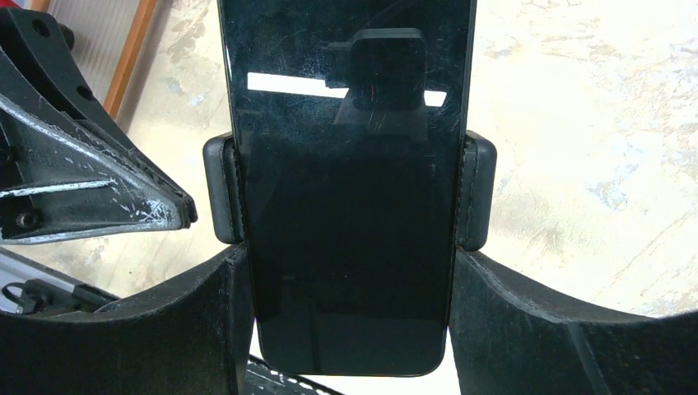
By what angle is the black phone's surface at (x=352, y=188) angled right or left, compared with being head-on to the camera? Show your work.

Normal (right, down, forward): (-0.05, 0.28, -0.96)
Result: 2 deg left.

